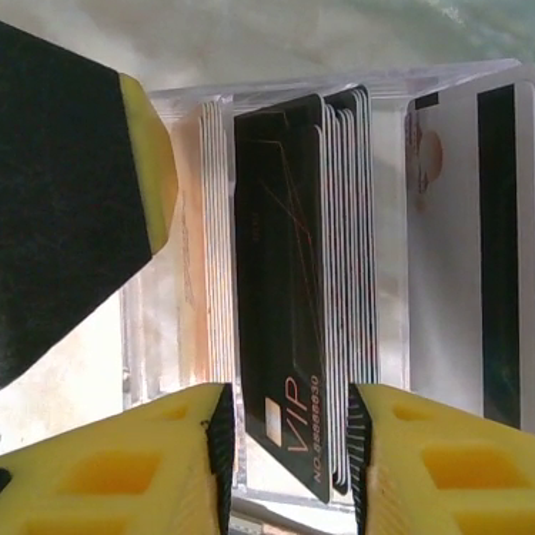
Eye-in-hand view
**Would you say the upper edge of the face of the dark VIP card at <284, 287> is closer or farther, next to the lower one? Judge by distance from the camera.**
closer

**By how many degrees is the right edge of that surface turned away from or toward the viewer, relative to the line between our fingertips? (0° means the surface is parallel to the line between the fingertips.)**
49° toward

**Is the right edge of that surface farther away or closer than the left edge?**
closer

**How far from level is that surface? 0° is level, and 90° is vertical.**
42°

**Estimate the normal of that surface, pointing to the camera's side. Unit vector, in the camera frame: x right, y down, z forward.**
x=-0.78, y=0.18, z=-0.60

